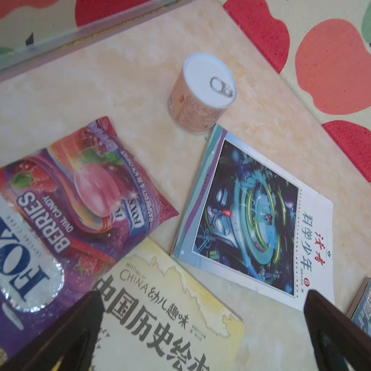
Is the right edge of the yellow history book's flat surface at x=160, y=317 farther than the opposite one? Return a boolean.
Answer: true
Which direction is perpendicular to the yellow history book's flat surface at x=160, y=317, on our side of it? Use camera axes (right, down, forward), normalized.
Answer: [0.36, -0.32, -0.88]
